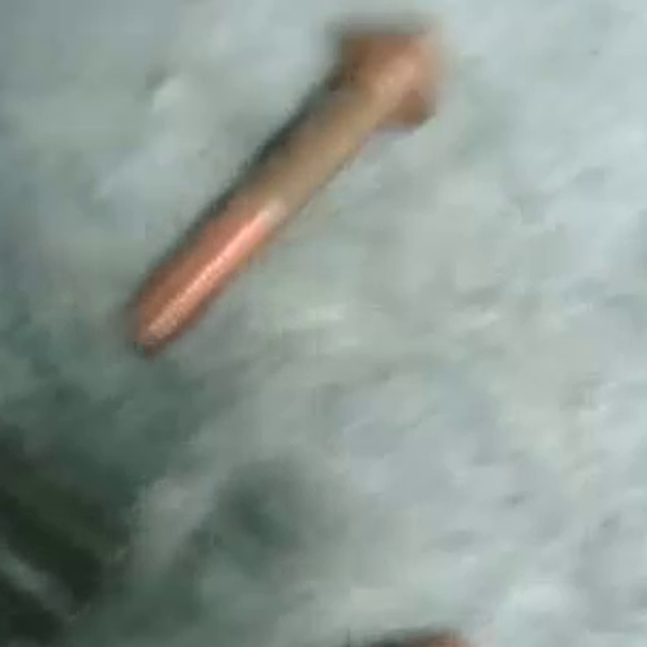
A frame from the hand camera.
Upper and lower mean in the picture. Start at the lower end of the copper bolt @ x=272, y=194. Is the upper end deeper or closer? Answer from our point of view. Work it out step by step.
Ends: upper x=427, y=32; lower x=134, y=339
Axis, lower to upper (right, down, forward): (0.60, -0.67, 0.44)
Result: deeper
